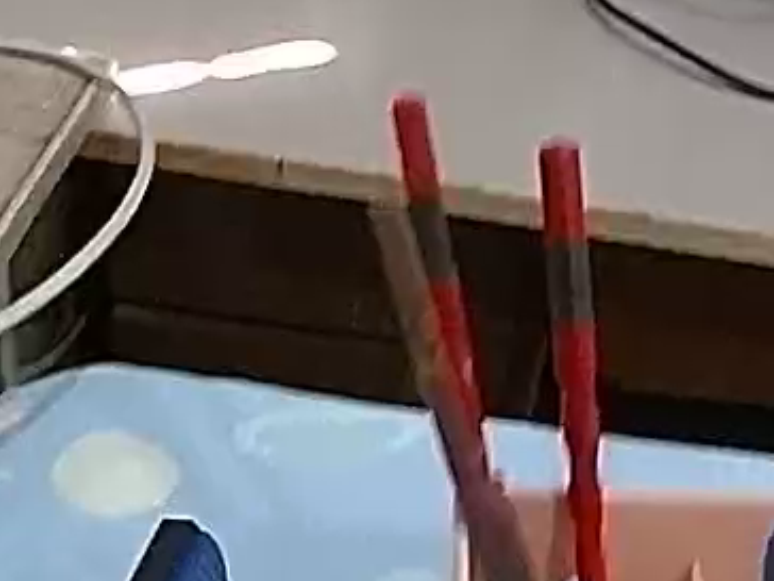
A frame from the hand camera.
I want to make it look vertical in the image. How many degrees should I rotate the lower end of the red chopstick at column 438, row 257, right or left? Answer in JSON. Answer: {"turn": "left", "degrees": 13}
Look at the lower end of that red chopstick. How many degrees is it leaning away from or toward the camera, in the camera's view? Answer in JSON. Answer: {"direction": "away", "degrees": 6}
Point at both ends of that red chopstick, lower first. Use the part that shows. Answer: column 474, row 419 and column 402, row 94
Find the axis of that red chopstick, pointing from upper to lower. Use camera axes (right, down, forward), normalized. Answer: (0.22, 0.97, 0.11)
